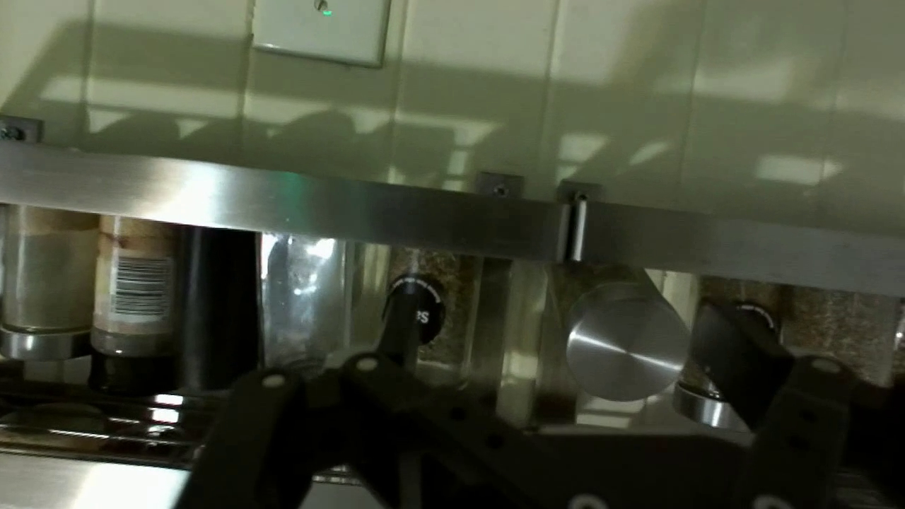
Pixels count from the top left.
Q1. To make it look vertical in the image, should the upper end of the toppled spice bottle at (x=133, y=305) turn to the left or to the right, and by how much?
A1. turn it left by 4°

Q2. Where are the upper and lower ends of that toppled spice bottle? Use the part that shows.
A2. (x=139, y=218) and (x=127, y=396)

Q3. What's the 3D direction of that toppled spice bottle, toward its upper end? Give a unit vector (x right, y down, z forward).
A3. [0.11, -0.99, -0.07]

